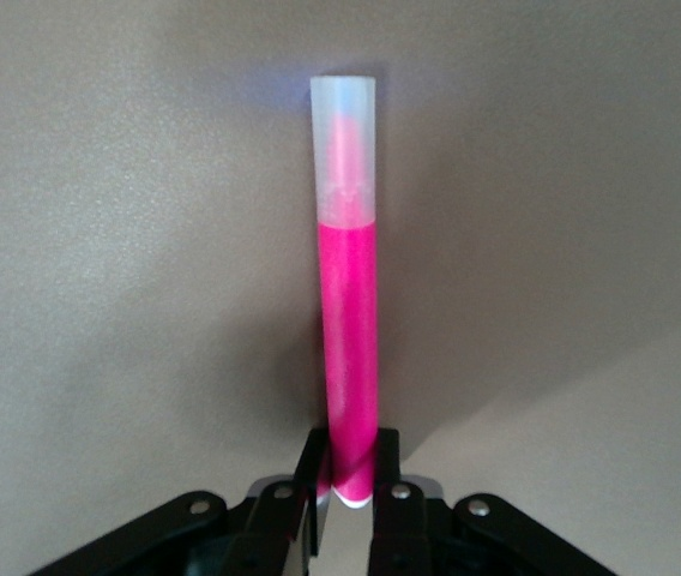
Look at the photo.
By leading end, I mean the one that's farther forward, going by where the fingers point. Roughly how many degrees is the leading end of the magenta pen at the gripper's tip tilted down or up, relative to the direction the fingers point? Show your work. Ends: lower <355, 507>; upper <343, 77>
Axis, upper to lower (right, down, forward): x=0.03, y=0.93, z=0.37
Fingers: x=0.09, y=-0.11, z=0.99
Result: Down by 75 degrees.
